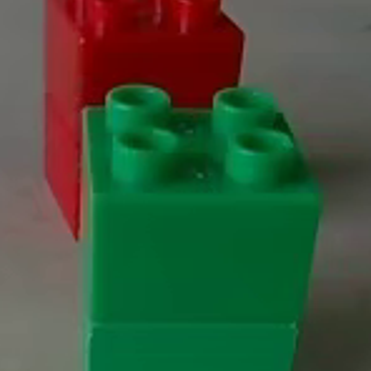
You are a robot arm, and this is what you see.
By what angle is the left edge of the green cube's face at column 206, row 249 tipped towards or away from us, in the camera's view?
6 deg towards
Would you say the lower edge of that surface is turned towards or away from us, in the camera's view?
away
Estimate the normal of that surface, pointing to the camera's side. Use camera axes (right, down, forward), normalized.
(0.09, 0.31, -0.95)
